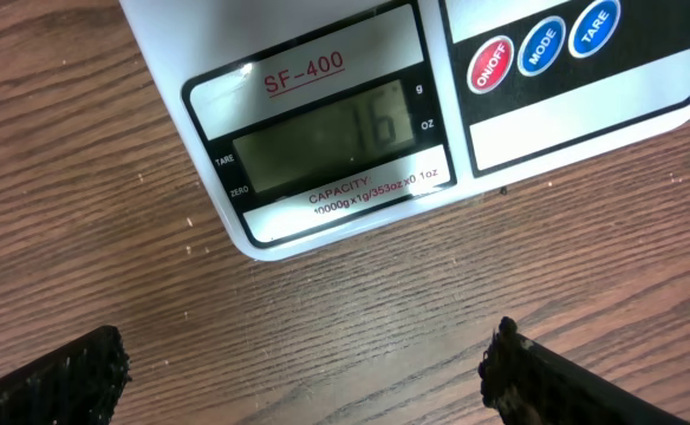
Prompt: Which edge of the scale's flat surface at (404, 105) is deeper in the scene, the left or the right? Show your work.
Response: Normal (right, down, forward): x=0.11, y=0.39, z=-0.91
Result: Right.

